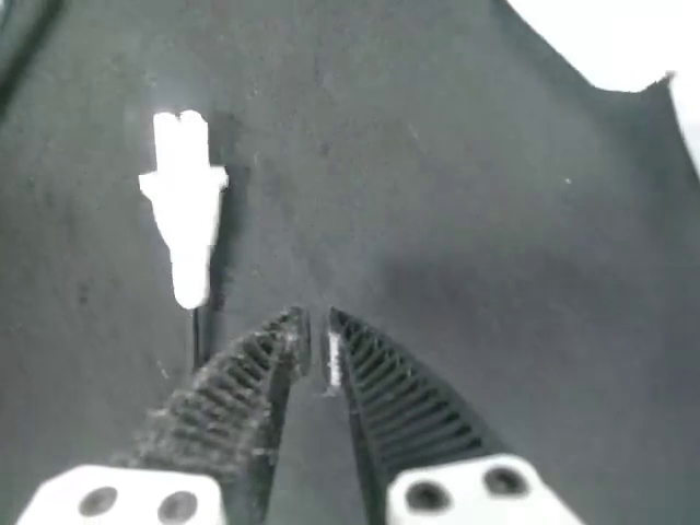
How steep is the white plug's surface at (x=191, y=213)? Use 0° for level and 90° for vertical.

8°

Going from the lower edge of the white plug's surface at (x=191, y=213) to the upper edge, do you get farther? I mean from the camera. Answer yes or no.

no

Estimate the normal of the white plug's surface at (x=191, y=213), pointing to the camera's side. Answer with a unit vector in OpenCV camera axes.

[0.15, 0.30, -0.94]

